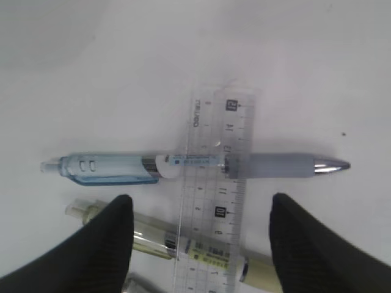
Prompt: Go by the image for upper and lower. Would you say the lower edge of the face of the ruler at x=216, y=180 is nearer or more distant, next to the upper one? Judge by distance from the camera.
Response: more distant

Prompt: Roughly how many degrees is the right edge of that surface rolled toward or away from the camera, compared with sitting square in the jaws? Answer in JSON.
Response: {"direction": "toward", "degrees": 7}

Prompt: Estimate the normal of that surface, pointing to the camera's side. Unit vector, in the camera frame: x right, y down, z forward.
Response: x=-0.13, y=0.13, z=-0.98

